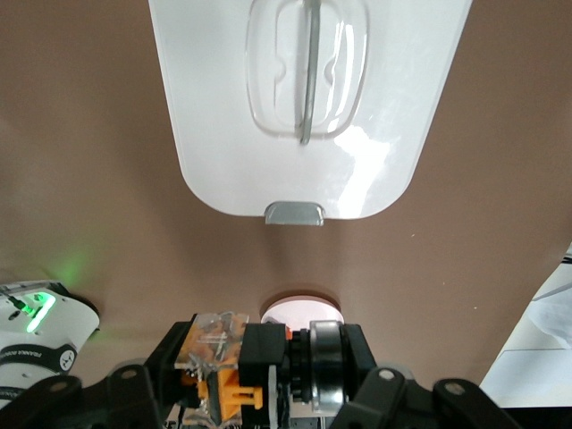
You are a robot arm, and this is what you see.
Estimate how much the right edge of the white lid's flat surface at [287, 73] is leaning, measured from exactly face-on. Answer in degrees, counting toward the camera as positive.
-1
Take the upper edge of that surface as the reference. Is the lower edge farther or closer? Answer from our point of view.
farther
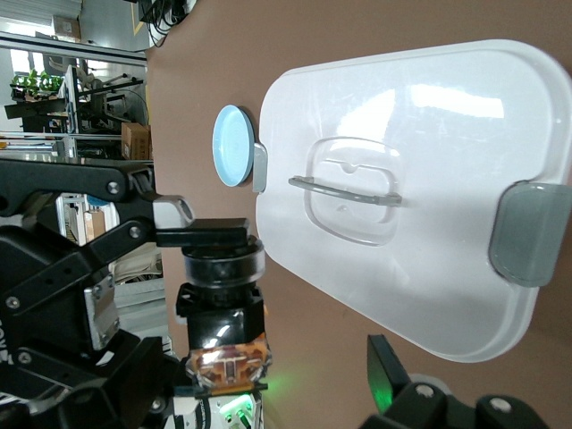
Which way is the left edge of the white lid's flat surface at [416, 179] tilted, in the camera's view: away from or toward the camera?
away
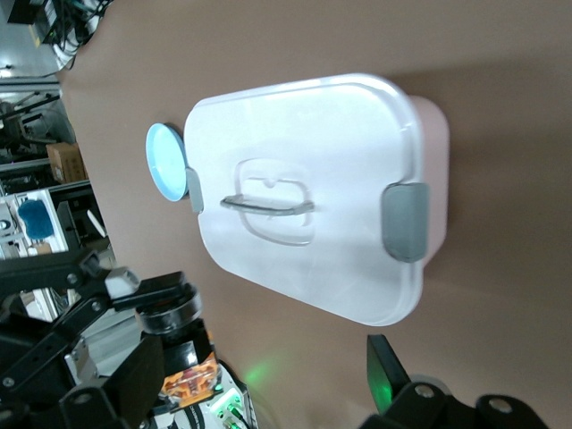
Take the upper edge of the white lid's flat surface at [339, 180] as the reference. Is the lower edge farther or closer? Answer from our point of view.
farther
